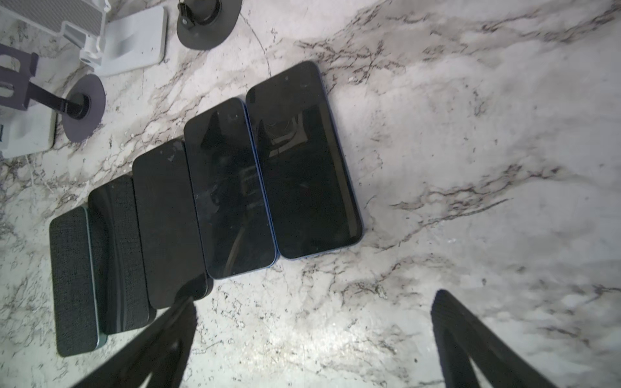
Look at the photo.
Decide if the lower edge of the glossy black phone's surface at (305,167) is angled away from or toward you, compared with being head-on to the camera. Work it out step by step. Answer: Normal (right, down, forward): (-0.26, -0.07, -0.96)
Result: toward
